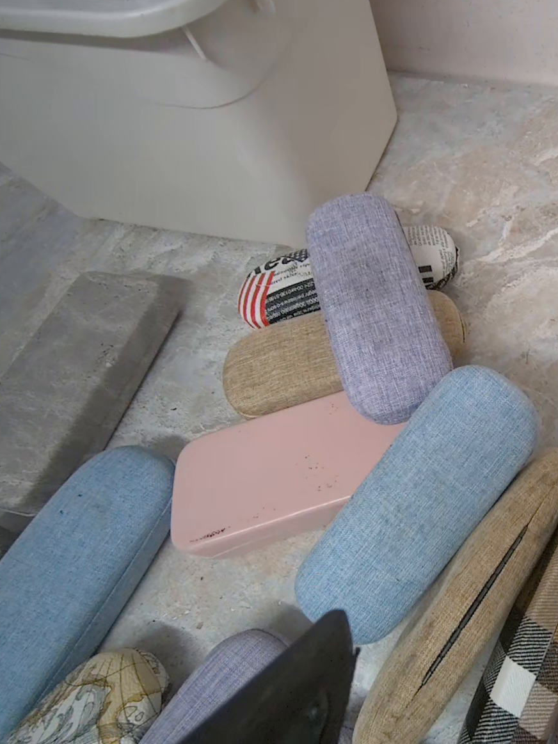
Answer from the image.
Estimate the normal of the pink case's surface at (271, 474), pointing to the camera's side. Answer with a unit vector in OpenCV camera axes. [-0.52, -0.43, -0.74]
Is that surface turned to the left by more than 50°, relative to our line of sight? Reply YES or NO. NO
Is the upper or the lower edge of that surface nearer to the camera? lower
